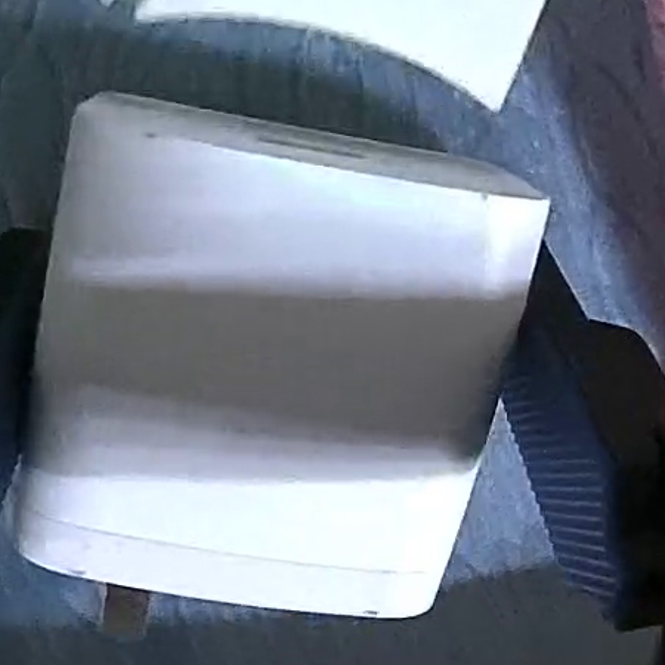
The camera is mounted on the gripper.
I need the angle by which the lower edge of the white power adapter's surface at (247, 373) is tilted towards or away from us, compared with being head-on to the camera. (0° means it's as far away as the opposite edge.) 22 degrees away
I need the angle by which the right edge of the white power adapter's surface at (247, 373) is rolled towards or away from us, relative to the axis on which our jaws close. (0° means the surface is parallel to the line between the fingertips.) 2 degrees away
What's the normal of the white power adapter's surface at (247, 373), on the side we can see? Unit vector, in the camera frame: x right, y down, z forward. (0.13, 0.33, -0.93)
